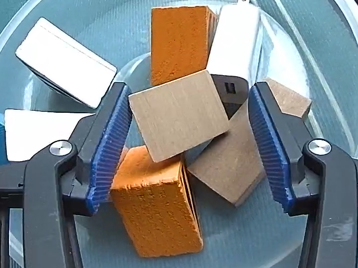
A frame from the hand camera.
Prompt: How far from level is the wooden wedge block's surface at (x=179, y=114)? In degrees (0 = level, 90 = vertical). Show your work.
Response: Normal (right, down, forward): (0.31, 0.08, -0.95)
Up: (-0.25, -0.34, -0.91)
Result: 41 degrees

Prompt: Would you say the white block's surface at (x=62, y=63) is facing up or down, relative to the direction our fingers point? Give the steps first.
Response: Normal (right, down, forward): (0.39, 0.01, -0.92)
Fingers: (0.04, -0.62, 0.79)
Result: up

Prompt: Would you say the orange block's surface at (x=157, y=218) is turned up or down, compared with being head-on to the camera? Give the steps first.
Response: Normal (right, down, forward): (-0.07, 0.37, -0.93)
Result: down

